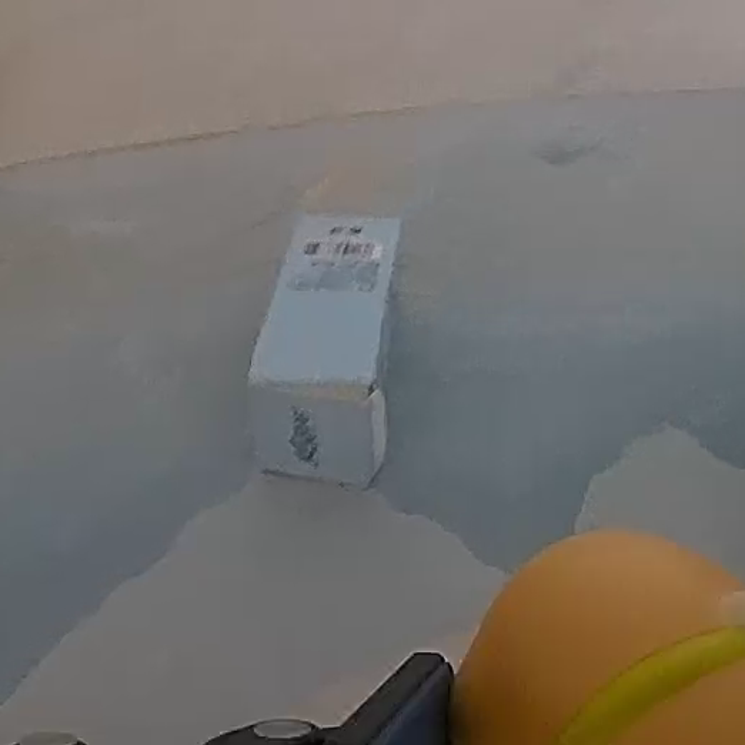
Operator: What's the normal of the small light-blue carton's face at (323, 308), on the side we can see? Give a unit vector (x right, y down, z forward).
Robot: (-0.06, -0.75, -0.66)
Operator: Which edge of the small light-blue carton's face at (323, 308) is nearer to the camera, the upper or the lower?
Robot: Lower
